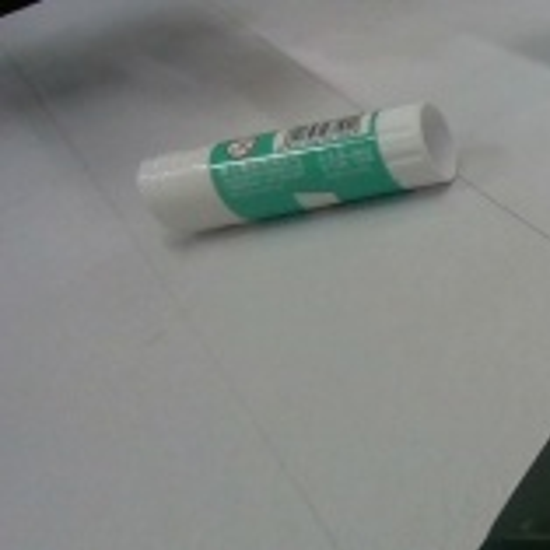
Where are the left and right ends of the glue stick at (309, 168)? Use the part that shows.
(143, 201) and (452, 139)

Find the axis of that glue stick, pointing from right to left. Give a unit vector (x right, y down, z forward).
x=-0.80, y=0.21, z=0.56

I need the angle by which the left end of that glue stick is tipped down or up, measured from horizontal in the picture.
Down by 11°

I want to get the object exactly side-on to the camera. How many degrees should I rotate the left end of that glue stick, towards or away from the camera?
Turn it towards the camera by 31°

